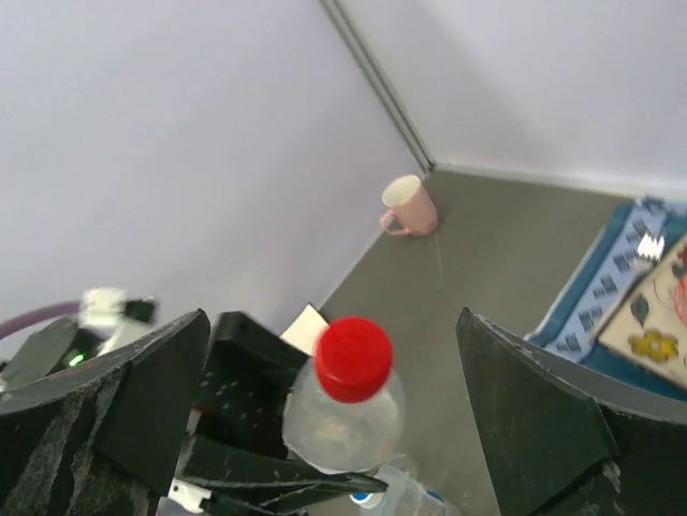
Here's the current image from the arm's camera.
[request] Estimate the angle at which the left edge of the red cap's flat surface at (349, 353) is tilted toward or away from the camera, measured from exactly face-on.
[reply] 0 deg
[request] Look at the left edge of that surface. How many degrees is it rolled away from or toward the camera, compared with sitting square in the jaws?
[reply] 2 deg away
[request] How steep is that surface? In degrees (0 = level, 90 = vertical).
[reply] 34 deg
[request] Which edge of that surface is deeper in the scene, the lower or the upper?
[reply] upper
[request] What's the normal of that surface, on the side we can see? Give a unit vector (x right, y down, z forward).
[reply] x=-0.02, y=-0.58, z=-0.81
